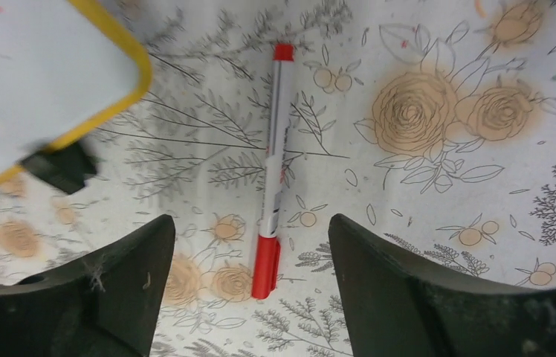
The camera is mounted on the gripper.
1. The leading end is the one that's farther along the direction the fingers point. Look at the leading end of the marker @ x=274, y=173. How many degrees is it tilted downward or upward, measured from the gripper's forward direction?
54 degrees up
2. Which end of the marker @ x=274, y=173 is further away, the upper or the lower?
lower
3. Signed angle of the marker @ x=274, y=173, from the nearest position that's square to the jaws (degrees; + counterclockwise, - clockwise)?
-5
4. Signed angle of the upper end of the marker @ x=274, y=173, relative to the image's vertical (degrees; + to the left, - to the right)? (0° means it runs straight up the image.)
-5
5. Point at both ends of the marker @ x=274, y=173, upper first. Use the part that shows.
x=284, y=43 and x=263, y=299
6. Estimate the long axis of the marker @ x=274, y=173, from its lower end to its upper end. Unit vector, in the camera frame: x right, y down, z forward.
x=0.08, y=-0.97, z=-0.23
